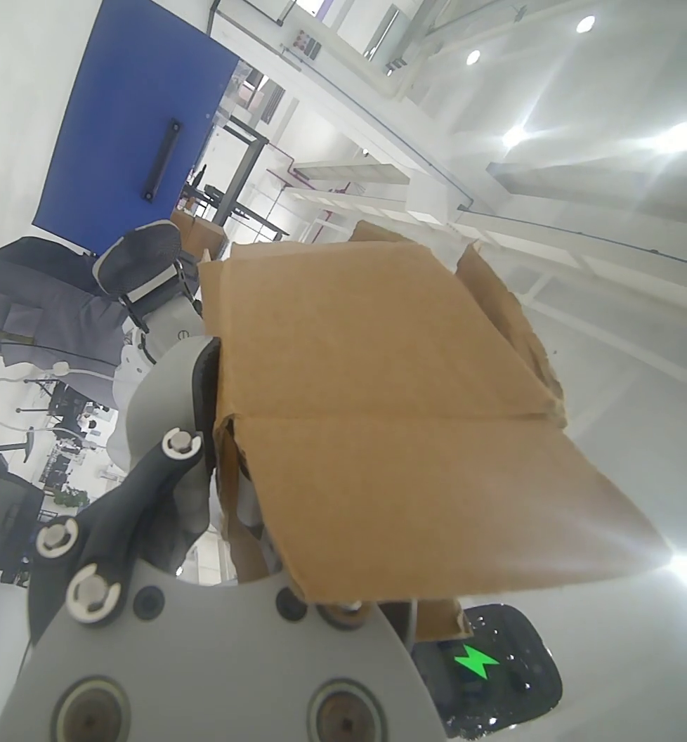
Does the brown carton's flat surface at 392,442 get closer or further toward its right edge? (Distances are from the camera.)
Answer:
further
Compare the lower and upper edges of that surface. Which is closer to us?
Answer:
the lower edge
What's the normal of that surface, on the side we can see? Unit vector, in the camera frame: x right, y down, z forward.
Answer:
x=0.27, y=-0.65, z=-0.71
